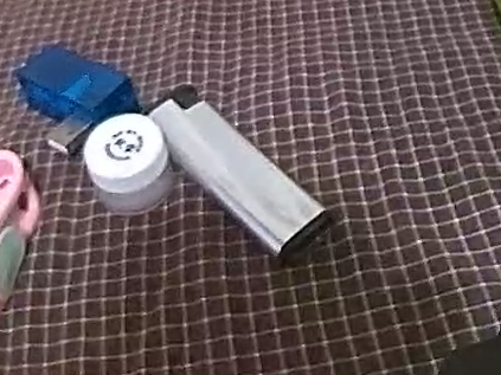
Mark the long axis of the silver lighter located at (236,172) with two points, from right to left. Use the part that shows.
(314,244) and (161,96)
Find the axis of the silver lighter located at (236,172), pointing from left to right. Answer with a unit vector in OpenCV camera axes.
[0.61, 0.55, -0.58]
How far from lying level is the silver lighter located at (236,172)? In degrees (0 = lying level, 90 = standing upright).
3 degrees
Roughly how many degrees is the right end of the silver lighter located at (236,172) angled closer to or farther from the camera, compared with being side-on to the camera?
Closer by 38 degrees
